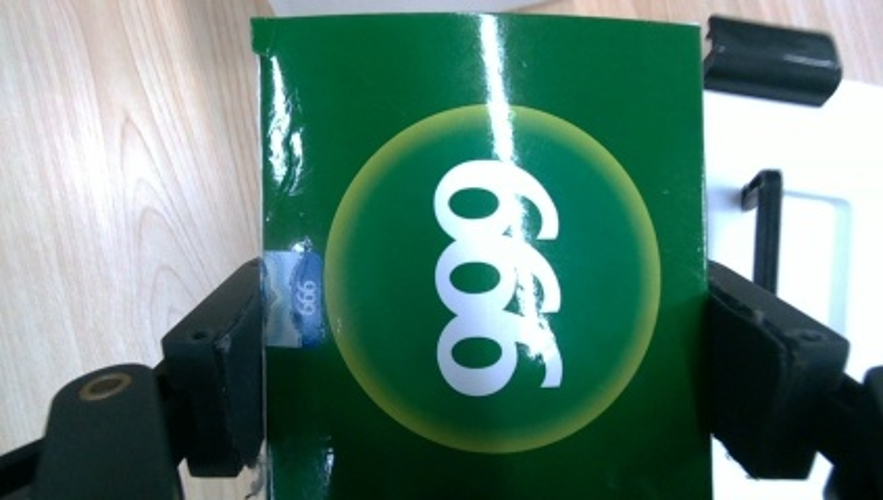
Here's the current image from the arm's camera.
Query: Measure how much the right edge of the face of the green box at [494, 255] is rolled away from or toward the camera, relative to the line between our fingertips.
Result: away by 2 degrees
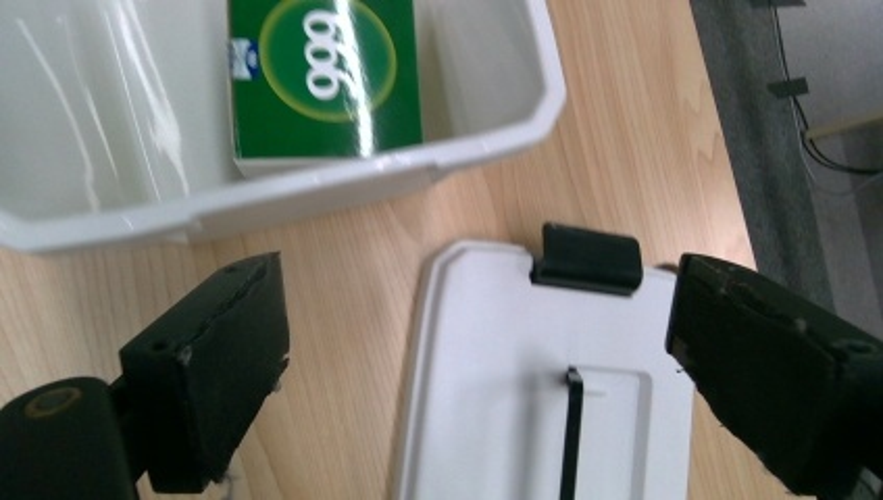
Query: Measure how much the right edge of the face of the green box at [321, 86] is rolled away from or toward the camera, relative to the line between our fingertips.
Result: away by 12 degrees
